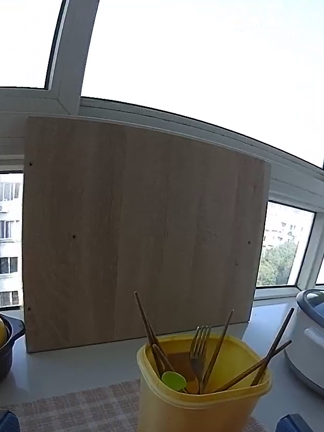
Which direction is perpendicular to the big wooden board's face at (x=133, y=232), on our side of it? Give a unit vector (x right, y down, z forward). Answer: [0.51, 0.08, -0.85]
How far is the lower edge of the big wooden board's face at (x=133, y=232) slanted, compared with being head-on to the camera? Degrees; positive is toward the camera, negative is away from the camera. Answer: -7
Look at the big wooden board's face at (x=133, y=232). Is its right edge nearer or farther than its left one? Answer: farther
